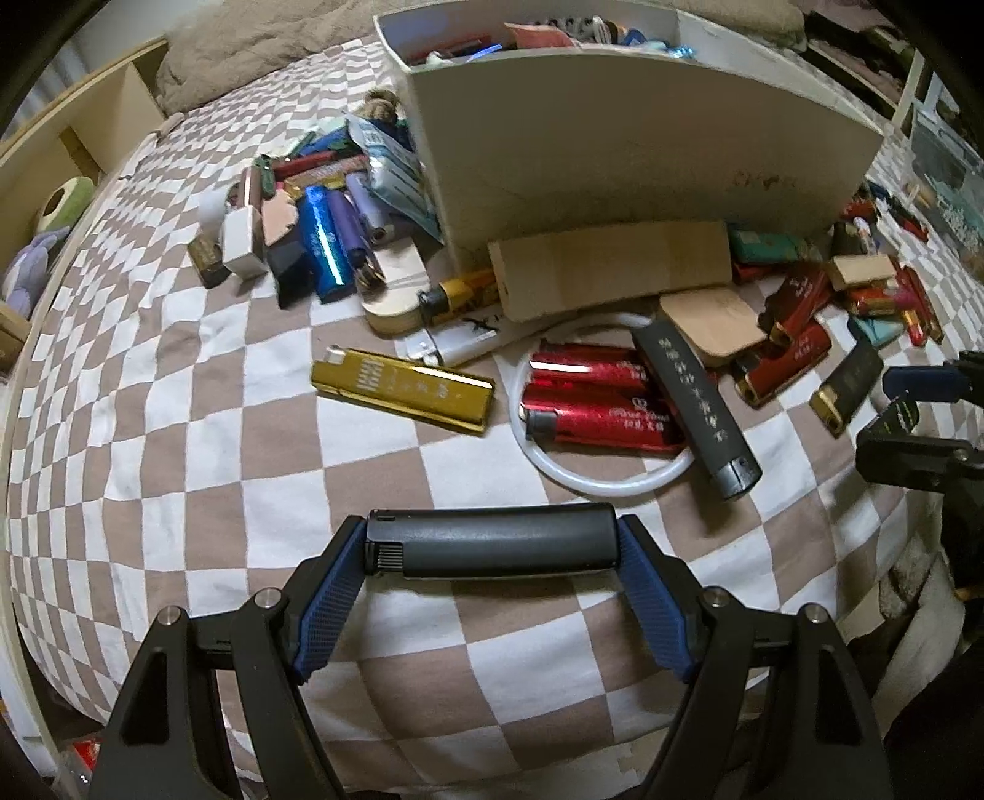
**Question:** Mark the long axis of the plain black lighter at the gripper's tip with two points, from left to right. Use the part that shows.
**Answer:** (364, 541) and (619, 537)

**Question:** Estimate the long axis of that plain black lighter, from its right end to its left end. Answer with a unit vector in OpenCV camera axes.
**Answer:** (-1.00, 0.02, 0.01)

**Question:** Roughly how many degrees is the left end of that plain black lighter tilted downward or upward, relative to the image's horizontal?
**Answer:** 1° down

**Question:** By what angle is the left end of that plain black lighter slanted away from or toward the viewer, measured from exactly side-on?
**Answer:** 1° away

